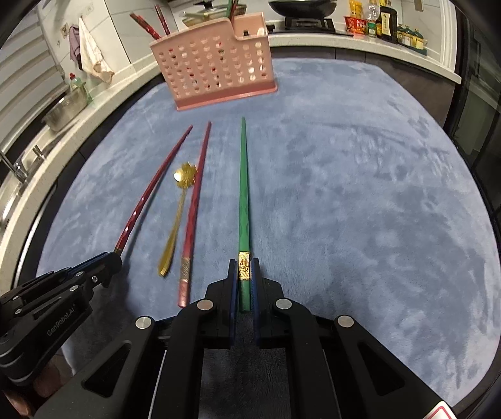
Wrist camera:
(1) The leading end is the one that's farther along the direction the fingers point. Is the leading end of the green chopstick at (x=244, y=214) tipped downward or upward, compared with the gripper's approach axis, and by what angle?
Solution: upward by 37°
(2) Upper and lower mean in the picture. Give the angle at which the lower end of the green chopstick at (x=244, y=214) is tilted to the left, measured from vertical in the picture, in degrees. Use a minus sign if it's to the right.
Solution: 0
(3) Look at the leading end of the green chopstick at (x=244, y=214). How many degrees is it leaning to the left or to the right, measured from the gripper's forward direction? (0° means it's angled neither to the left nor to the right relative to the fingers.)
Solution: to the left by 1°
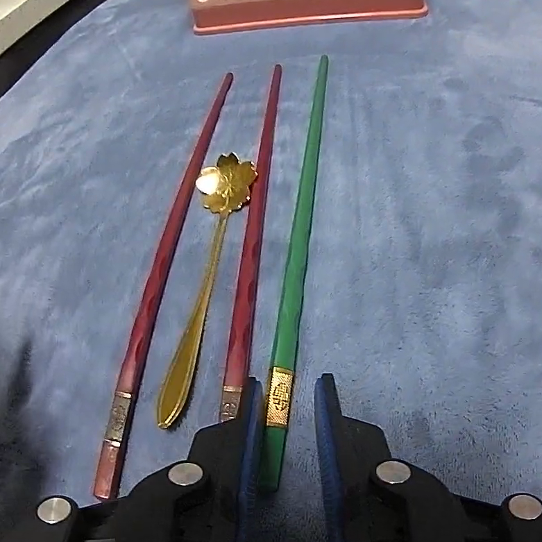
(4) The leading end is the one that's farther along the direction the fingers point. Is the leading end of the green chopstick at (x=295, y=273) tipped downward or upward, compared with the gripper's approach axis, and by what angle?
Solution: upward by 44°
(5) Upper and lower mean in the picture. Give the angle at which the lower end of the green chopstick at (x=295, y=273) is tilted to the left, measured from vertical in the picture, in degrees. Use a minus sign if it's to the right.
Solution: 8
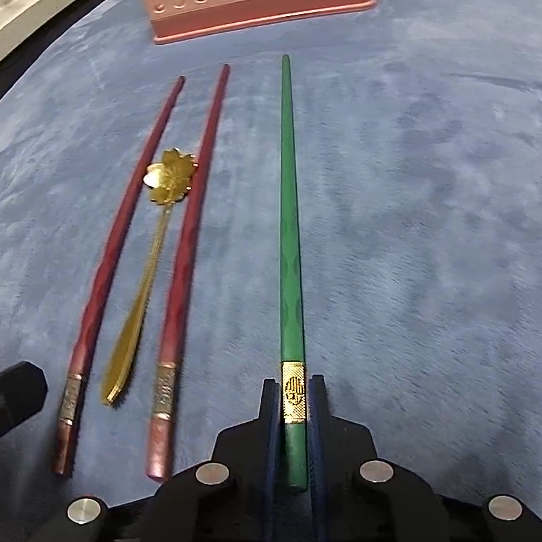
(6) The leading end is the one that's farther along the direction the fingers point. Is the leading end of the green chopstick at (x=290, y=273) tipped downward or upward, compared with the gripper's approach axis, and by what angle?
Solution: upward by 43°
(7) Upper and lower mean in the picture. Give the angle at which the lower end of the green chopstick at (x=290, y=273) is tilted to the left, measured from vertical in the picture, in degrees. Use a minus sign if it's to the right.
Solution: -1
